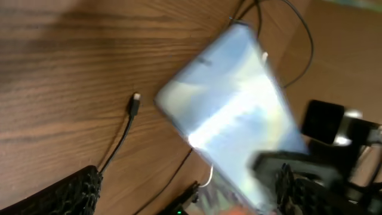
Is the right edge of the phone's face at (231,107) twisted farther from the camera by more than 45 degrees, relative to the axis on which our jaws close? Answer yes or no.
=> No
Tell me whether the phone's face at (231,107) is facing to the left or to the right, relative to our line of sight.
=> Right
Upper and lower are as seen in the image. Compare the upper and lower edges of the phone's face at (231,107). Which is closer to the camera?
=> Upper
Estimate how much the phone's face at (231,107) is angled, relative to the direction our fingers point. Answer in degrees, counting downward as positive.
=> -10
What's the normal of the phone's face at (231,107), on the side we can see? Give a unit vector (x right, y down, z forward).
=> x=0.41, y=0.25, z=-0.88
